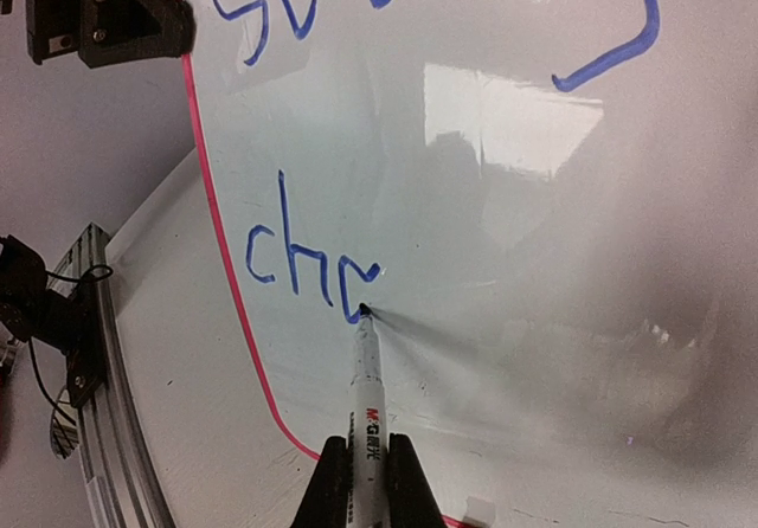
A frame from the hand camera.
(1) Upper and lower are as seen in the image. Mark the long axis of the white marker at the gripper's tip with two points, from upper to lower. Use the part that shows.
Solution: (367, 304) and (369, 527)
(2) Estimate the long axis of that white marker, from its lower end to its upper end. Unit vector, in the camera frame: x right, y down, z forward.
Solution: x=-0.03, y=-0.52, z=0.85
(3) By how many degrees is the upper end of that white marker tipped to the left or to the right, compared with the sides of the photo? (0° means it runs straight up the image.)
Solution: 0 deg
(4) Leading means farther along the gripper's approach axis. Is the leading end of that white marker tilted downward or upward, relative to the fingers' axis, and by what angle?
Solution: 2 deg upward
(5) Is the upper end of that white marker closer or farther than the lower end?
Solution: Farther
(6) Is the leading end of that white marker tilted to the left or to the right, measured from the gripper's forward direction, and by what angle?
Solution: 0 deg
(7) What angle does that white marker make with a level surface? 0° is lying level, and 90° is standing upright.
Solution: 23 deg
